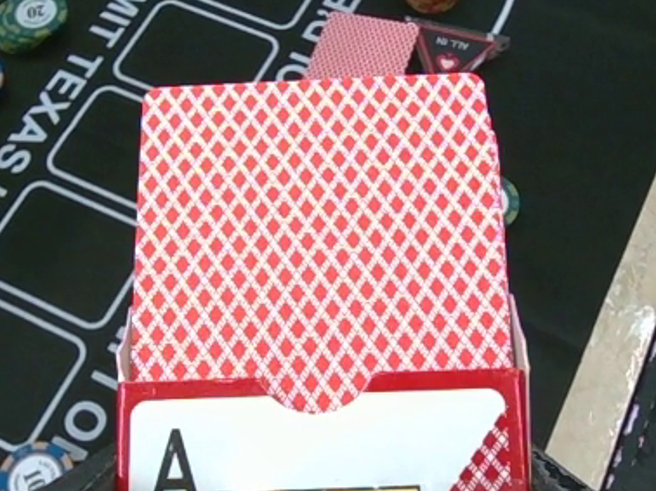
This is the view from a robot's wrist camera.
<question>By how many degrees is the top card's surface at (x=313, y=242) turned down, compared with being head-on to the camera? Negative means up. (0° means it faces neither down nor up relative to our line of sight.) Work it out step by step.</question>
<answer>Normal (right, down, forward): (-0.06, -0.43, -0.90)
Result: -26</answer>
